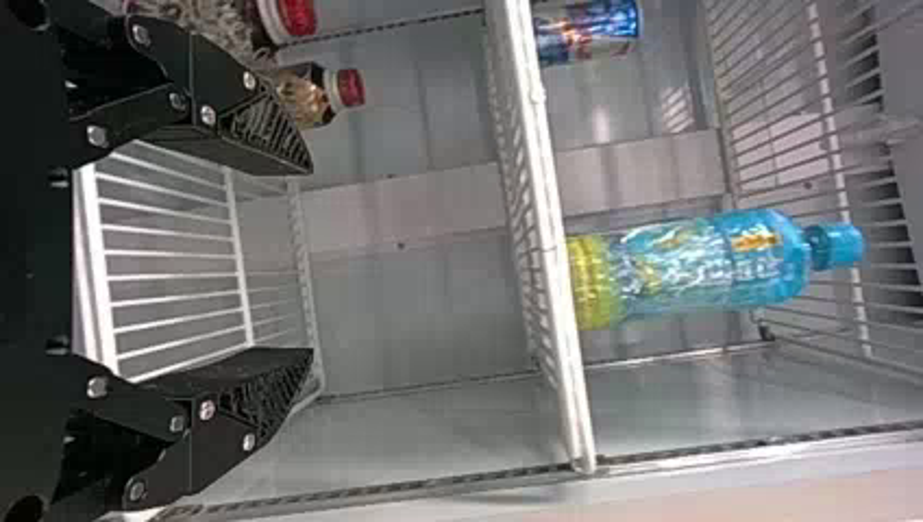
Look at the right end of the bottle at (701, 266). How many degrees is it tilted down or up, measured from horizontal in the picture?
Up by 8 degrees

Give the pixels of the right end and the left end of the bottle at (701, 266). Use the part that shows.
(864, 244) and (572, 283)

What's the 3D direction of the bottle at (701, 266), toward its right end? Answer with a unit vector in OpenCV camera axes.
x=0.99, y=-0.13, z=-0.03

